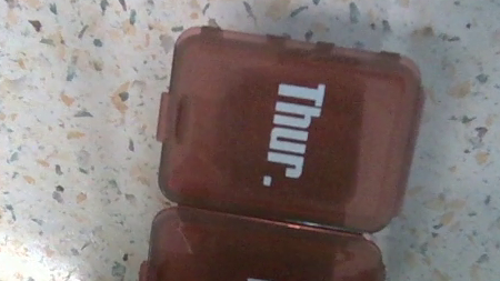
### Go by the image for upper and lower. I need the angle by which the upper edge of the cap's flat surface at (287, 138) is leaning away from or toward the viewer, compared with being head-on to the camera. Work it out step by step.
Normal (right, down, forward): [-0.02, 0.03, -1.00]
Result: toward by 2°

